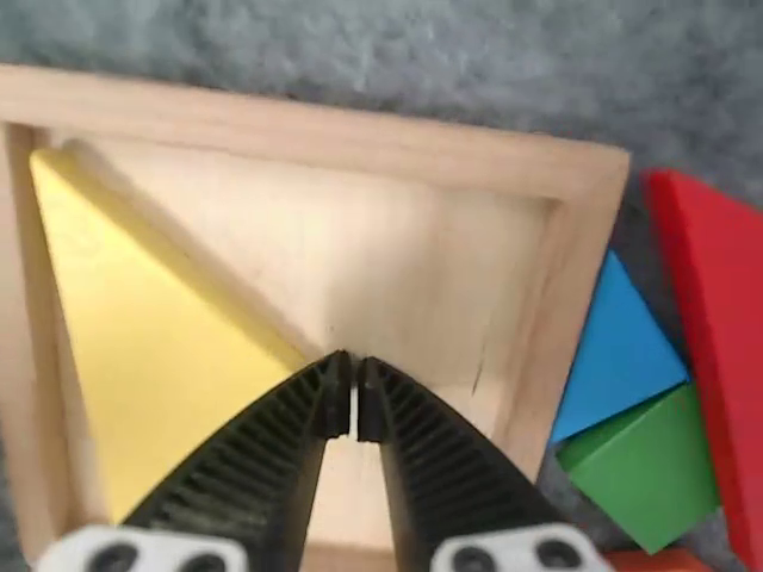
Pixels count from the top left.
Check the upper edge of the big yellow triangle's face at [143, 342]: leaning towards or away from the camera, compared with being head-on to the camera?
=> Towards
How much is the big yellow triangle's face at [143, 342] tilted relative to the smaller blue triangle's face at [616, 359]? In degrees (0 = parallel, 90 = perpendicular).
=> 7 deg
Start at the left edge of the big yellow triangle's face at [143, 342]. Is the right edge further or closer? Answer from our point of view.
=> Closer
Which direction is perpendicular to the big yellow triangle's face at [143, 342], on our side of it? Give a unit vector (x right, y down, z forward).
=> x=-0.07, y=0.43, z=-0.90
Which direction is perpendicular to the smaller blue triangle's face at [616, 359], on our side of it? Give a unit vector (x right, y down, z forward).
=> x=-0.05, y=0.33, z=-0.94
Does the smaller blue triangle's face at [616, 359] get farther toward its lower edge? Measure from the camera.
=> Yes
